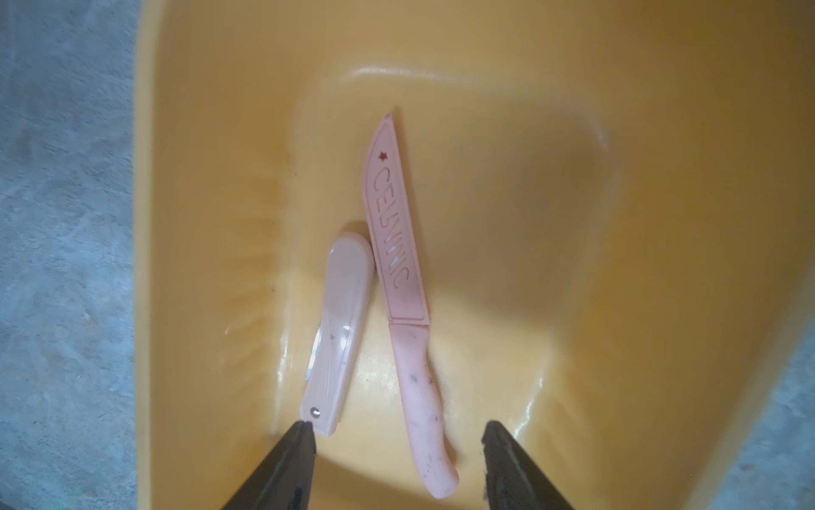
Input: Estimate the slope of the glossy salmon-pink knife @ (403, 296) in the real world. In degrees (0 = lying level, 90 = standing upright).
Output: 3 degrees.
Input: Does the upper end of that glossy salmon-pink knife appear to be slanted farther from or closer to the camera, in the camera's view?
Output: Closer.
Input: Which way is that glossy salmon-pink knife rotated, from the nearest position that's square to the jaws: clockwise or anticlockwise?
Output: Anticlockwise.
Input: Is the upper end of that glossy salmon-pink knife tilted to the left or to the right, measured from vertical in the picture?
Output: Left.
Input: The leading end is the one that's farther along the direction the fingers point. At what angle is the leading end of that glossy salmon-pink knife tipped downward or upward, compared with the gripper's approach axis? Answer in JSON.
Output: {"direction": "up", "degrees": 70}
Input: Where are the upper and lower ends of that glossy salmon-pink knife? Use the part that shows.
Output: (373, 117) and (436, 499)
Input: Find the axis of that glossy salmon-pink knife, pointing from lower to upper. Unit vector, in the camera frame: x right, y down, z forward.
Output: (-0.17, -0.98, -0.08)
